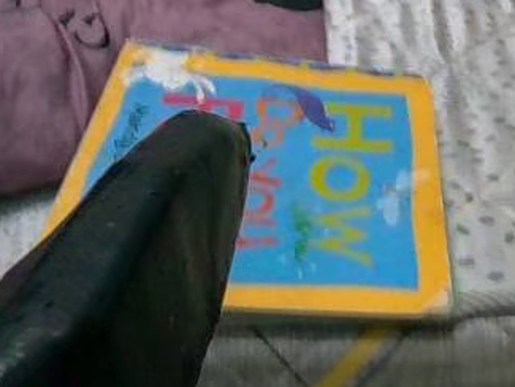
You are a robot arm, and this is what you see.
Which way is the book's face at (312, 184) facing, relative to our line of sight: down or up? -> up
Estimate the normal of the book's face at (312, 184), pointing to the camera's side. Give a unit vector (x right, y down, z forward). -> x=0.03, y=-0.61, z=-0.79
